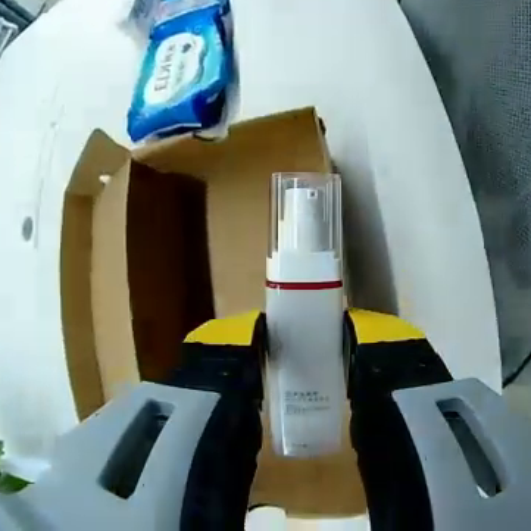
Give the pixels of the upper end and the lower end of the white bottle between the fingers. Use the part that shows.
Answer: <307, 174> and <305, 456>
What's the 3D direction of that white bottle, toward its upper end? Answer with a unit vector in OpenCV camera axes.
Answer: x=0.03, y=-1.00, z=0.01
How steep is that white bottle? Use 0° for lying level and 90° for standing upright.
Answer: 1 degree
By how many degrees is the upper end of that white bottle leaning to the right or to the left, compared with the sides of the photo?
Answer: 0 degrees
